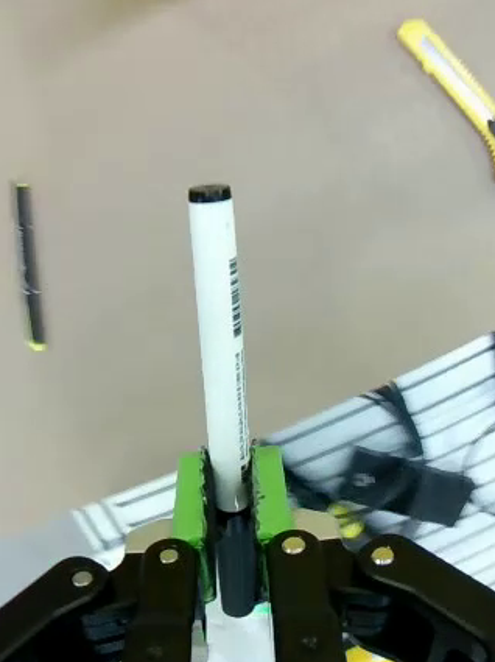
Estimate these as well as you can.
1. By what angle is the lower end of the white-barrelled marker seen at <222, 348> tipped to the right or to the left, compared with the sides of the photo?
to the right by 4 degrees
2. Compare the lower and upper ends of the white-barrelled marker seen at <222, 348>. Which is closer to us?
the upper end
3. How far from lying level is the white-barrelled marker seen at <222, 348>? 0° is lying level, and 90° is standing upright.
10 degrees
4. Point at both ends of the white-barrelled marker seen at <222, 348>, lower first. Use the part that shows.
<233, 511> and <210, 184>
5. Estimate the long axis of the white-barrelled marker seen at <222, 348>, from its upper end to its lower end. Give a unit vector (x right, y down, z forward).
(0.05, 0.91, 0.40)
